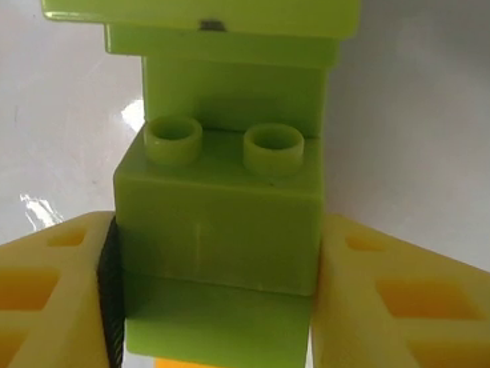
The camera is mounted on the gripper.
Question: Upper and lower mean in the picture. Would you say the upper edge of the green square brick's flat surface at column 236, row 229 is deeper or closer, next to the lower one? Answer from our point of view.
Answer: closer

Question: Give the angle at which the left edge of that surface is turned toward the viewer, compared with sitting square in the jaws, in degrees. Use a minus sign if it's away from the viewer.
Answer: -9

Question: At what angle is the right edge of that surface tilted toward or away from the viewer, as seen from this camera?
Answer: 9 deg toward

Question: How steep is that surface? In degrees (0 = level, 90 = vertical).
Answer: 18 deg

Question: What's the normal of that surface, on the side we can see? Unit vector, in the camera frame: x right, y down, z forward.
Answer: x=-0.11, y=0.49, z=-0.86

